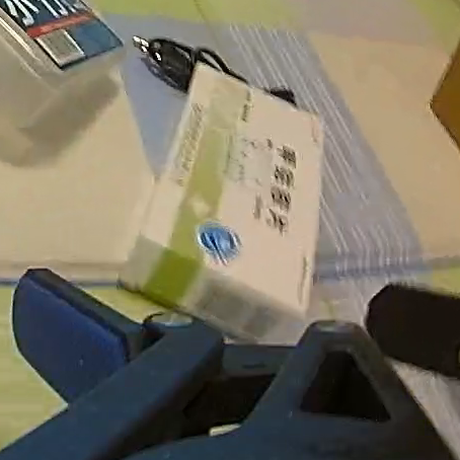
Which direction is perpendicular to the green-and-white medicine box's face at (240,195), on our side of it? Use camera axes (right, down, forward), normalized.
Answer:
(0.44, -0.62, -0.65)
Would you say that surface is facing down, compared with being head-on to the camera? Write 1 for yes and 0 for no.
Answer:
0
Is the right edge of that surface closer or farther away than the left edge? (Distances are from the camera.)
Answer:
Farther away.
